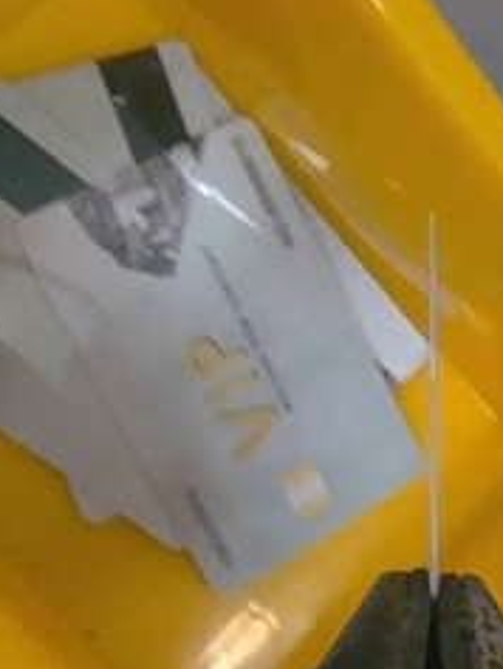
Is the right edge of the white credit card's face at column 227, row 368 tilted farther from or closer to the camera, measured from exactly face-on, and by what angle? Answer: 15 degrees farther
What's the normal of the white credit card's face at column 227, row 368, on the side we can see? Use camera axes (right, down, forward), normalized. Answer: [0.28, -0.05, -0.96]
